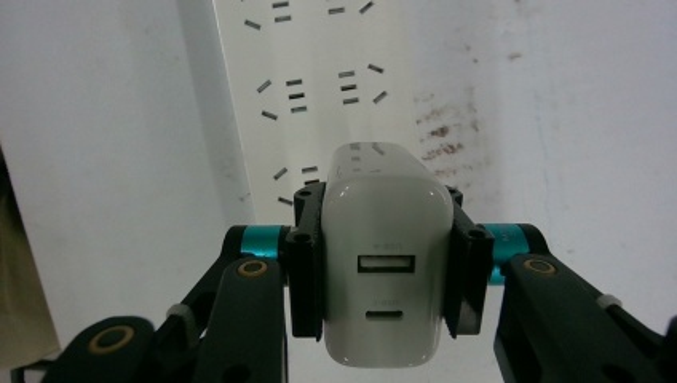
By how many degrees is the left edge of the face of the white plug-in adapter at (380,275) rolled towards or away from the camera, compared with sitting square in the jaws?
0°
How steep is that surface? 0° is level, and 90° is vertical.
8°
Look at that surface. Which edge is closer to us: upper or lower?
the upper edge
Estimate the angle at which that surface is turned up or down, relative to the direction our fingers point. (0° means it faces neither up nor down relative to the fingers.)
3° up
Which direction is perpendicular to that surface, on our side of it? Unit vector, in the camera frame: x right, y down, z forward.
(0.01, 0.25, -0.97)
